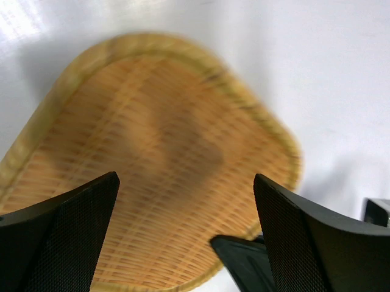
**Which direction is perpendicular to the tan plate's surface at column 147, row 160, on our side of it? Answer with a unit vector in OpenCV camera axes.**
(0.37, 0.46, -0.80)

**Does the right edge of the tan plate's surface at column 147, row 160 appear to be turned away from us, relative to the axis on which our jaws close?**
yep

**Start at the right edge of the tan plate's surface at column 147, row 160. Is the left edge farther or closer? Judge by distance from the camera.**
closer

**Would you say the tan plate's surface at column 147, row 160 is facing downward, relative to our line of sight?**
yep

